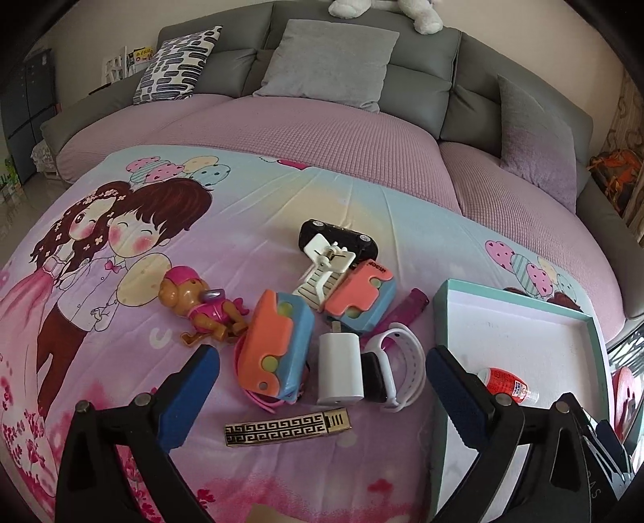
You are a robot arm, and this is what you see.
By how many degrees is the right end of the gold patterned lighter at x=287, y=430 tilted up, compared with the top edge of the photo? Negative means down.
8
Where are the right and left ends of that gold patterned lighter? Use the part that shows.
x=349, y=418 and x=224, y=435
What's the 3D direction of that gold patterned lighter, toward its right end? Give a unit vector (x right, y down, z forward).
[0.97, -0.08, 0.23]
